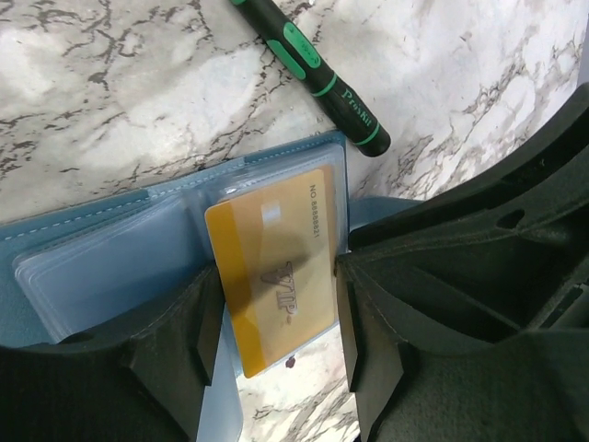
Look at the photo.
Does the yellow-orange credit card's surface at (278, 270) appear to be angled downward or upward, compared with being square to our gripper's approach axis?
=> upward
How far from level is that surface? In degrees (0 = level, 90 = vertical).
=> 4°
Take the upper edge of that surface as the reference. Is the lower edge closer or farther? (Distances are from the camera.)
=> farther
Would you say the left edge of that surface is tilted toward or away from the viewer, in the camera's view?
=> toward the viewer
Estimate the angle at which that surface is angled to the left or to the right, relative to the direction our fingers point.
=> 40° to the right
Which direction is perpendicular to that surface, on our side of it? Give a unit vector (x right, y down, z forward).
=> (0.58, 0.29, -0.76)
